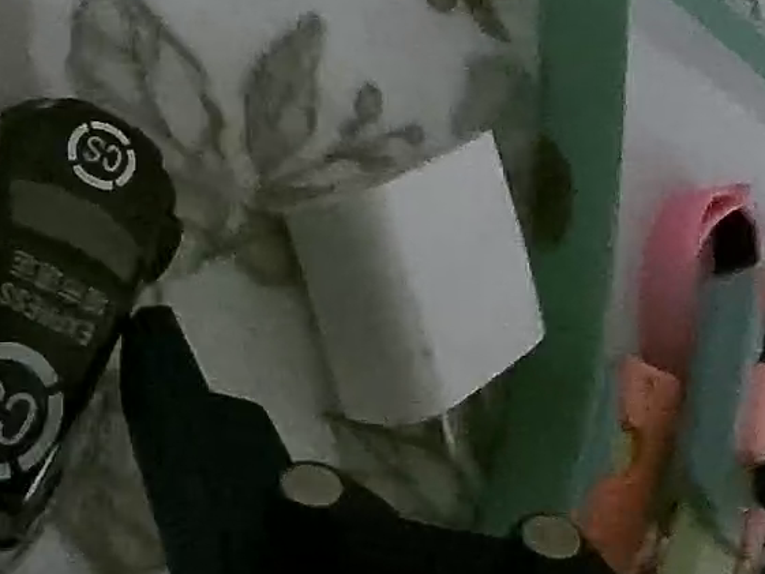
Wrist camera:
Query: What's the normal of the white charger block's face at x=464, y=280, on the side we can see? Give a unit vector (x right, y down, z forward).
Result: (0.65, -0.04, -0.76)
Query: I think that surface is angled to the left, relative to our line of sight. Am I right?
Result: No
